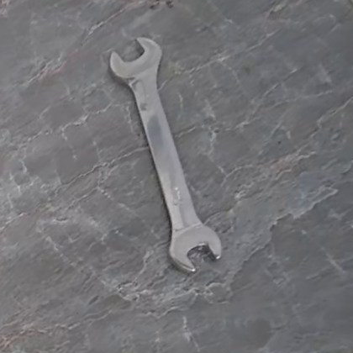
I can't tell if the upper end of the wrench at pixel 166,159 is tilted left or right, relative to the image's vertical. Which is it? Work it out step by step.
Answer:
Ends: upper 131,41; lower 198,270
Result: Left.
